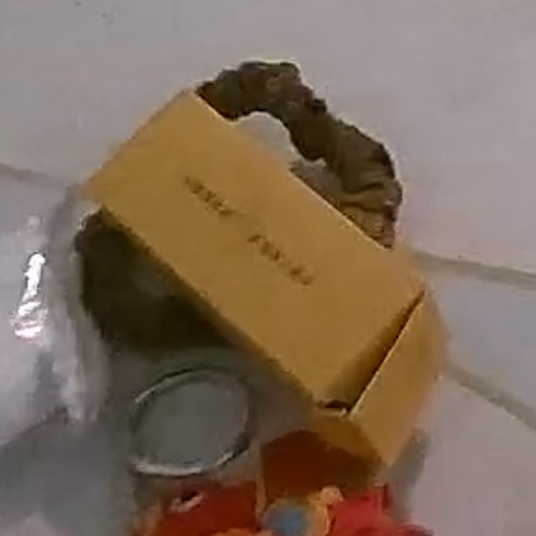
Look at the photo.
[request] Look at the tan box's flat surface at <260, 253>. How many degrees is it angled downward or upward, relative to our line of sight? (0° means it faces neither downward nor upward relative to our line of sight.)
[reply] 22° upward
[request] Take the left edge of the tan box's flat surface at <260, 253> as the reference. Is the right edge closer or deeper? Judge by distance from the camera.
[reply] closer
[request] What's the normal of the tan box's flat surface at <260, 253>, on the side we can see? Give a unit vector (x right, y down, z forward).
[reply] x=-0.23, y=-0.35, z=-0.91
